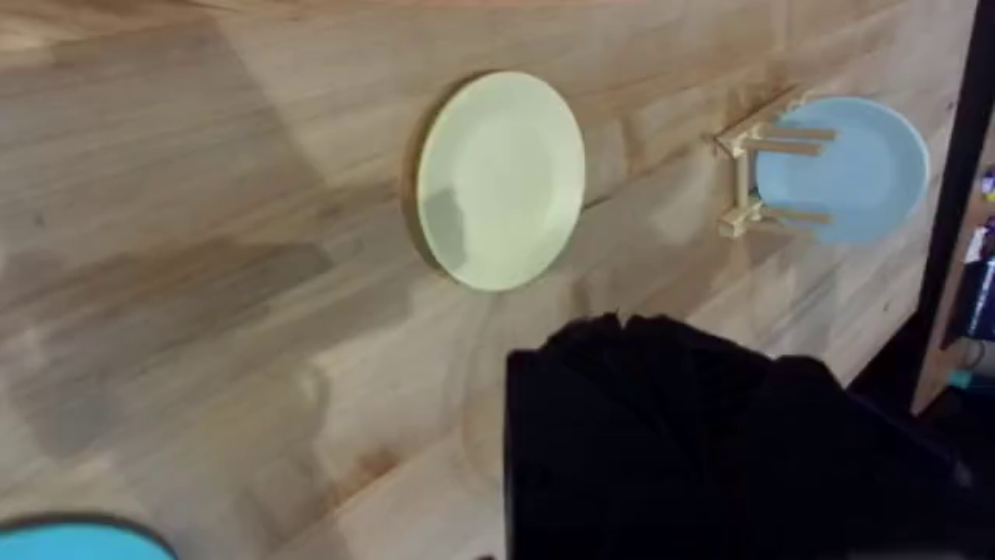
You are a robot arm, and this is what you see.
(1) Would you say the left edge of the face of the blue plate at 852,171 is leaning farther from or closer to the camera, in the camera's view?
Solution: farther
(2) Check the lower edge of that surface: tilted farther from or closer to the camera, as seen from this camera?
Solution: farther
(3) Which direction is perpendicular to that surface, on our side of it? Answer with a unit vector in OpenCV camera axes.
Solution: (-0.64, 0.49, -0.59)
